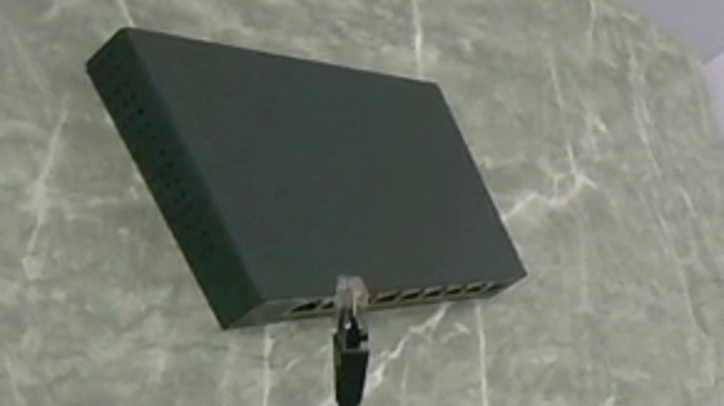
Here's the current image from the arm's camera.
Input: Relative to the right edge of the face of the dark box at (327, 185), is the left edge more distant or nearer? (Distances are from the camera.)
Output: Nearer.
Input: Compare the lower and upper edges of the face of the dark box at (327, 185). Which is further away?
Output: Upper.
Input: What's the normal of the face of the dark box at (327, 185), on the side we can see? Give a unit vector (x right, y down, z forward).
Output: (0.63, -0.48, -0.61)
